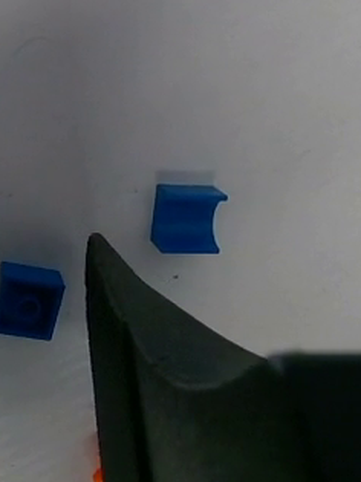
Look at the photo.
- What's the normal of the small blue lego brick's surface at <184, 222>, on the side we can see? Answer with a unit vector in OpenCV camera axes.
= x=0.32, y=0.30, z=-0.90
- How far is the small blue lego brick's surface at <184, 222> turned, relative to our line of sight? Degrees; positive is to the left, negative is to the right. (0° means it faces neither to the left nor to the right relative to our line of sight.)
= -20
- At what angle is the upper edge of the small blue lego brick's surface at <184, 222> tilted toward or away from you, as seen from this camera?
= toward me by 17°
